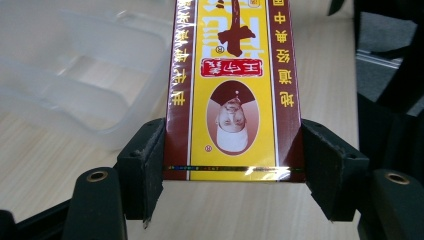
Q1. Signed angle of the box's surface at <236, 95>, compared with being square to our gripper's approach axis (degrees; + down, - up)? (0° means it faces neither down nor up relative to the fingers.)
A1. -34

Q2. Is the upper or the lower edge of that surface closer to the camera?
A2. The lower edge.

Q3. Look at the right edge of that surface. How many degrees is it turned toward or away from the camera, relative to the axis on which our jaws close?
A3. 0 degrees.

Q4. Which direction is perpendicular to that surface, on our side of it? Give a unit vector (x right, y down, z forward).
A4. (0.00, -0.27, -0.96)

